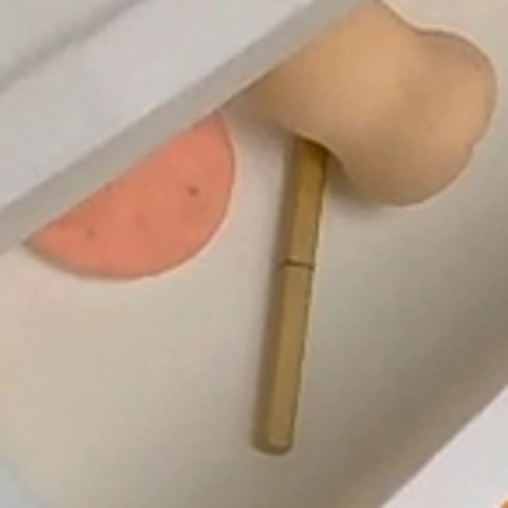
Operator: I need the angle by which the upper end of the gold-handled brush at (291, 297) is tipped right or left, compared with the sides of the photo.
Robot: 7° right
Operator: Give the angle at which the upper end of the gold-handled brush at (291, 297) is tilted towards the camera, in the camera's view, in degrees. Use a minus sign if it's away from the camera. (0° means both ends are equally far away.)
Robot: -23
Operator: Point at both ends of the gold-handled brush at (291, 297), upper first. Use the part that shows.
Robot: (312, 139) and (271, 454)
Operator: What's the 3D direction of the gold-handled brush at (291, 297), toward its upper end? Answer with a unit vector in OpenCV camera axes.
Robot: [0.13, -0.90, 0.41]
